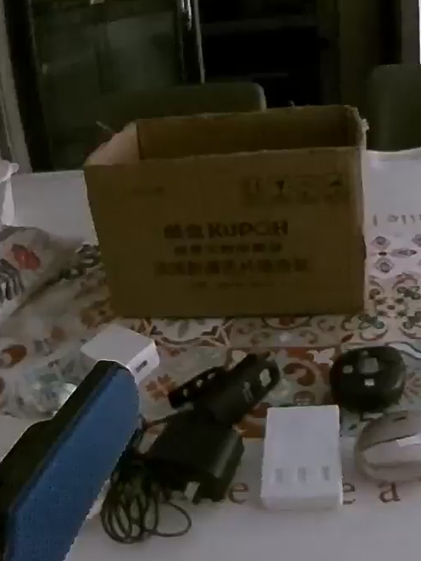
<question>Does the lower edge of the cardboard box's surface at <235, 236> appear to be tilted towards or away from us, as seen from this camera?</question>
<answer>Away.</answer>
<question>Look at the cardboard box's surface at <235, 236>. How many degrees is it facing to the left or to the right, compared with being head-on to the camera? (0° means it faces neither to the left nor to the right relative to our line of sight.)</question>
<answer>Left by 12°.</answer>
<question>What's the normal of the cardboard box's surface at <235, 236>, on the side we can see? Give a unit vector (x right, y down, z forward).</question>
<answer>x=-0.22, y=0.53, z=-0.82</answer>
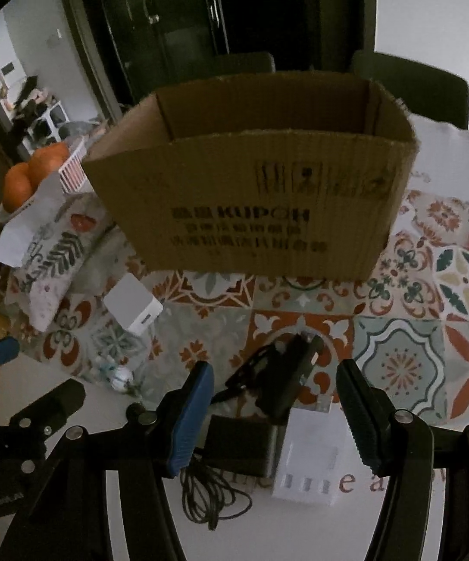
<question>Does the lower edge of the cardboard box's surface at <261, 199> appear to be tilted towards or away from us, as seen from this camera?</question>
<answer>Away.</answer>
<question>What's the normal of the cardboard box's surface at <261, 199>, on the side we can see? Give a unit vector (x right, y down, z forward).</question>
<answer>x=-0.19, y=0.86, z=-0.48</answer>
